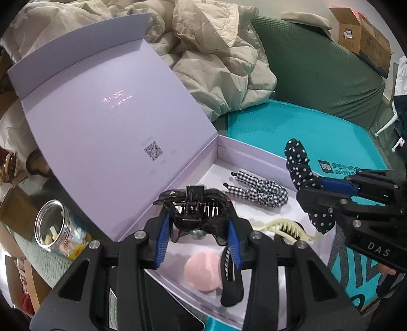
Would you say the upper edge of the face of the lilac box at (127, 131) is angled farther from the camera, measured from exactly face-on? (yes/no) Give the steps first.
Normal (right, down, forward): x=0.60, y=-0.13, z=-0.79
Result: Yes

